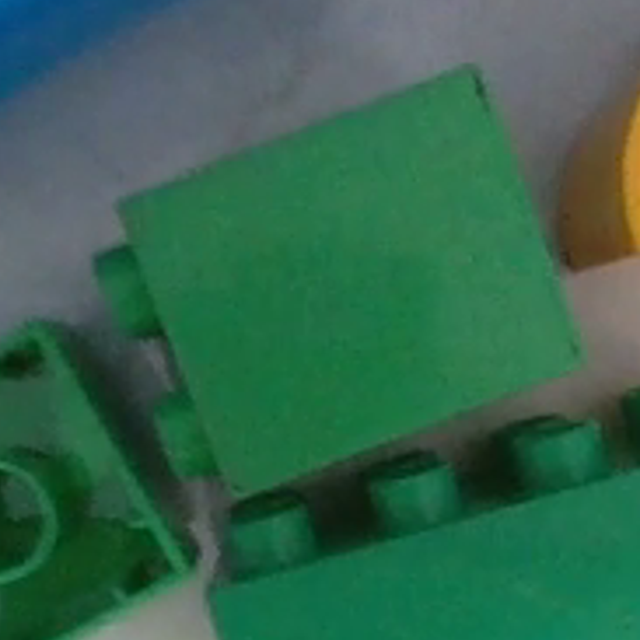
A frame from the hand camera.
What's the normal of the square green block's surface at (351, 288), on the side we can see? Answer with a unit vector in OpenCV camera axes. [0.02, -0.03, -1.00]
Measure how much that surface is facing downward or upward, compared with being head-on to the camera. 3 degrees up.
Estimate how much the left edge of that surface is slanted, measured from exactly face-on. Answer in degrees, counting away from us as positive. -2
